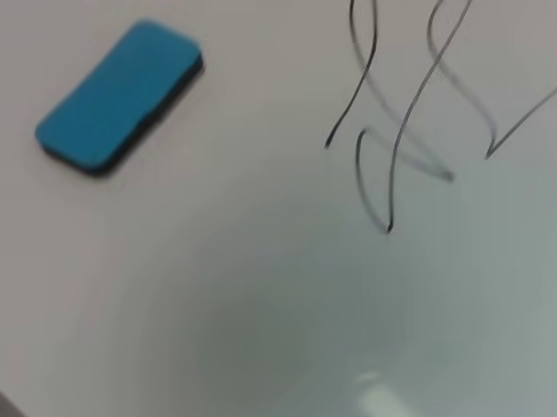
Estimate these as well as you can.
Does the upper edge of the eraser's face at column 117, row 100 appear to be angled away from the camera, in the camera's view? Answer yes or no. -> yes
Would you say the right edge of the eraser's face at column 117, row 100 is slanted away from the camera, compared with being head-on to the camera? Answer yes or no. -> no
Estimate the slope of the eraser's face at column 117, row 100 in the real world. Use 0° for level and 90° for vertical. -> 1°
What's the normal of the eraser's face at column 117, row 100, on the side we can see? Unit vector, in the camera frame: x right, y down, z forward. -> [-0.11, -0.55, -0.83]
